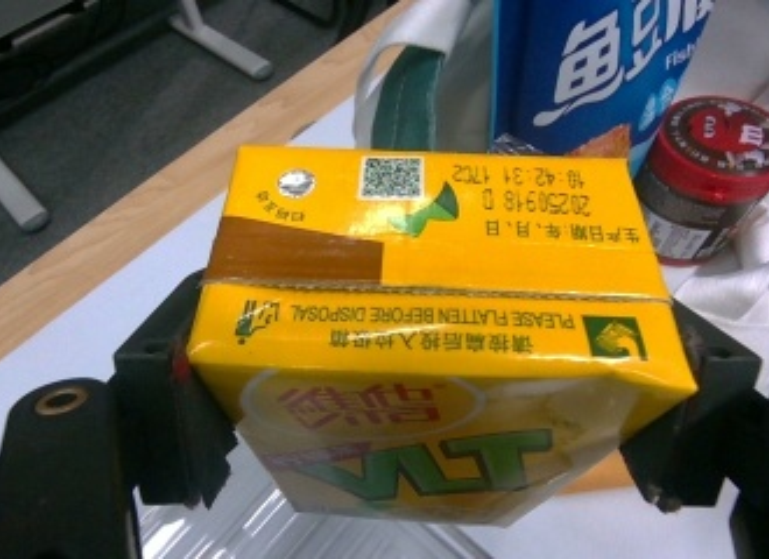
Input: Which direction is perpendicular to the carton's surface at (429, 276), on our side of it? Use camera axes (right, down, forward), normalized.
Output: [0.00, -0.49, -0.87]
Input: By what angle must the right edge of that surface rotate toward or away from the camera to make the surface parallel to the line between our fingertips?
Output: turn it away from the camera by 2 degrees
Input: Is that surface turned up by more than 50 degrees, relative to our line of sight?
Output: no
